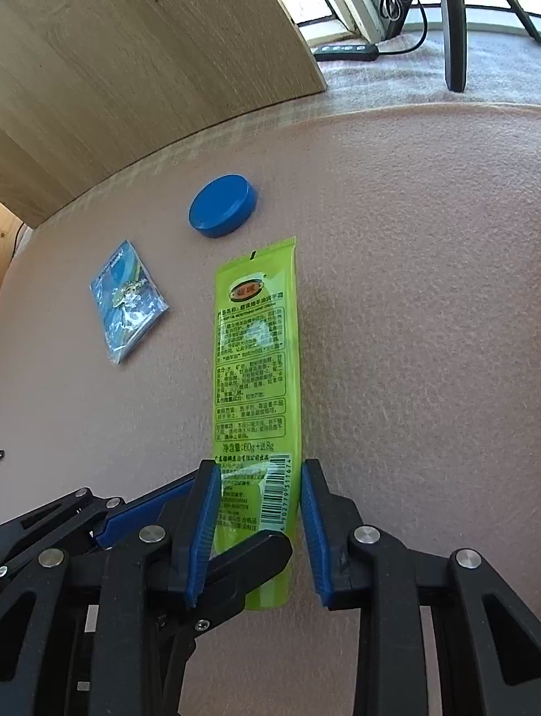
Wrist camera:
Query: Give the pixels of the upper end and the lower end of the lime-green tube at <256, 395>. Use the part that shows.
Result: <252, 237> and <261, 552>
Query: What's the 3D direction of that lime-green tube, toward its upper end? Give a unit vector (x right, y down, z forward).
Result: [-0.04, -0.95, 0.31]
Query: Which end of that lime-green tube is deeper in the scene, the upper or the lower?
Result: upper
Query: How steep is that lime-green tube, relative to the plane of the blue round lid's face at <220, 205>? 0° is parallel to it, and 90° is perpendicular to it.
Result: 1°
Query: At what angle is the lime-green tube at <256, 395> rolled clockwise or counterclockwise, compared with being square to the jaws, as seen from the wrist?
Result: 2° counterclockwise
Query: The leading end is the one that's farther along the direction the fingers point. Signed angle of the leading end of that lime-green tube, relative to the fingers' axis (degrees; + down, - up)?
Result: -61
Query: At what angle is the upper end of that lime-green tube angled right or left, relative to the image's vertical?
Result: 2° left
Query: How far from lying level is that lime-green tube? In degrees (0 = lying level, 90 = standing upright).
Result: 1°
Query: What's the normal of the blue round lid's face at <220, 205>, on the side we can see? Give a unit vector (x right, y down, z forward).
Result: [-0.44, -0.25, -0.86]
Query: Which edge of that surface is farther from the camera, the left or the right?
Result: left
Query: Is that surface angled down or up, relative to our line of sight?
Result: up
